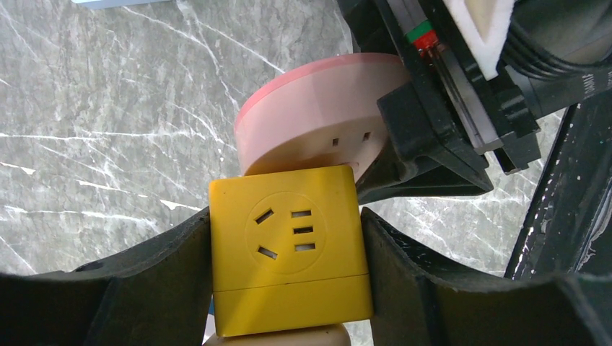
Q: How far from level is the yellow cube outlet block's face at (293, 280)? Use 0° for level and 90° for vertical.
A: 25°
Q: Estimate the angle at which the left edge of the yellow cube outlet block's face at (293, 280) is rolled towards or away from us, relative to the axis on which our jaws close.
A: 0°
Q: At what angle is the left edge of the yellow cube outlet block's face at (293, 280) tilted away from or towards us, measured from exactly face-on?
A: 2° away from us
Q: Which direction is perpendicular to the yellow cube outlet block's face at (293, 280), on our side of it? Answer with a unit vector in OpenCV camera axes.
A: (0.00, -0.25, -0.97)
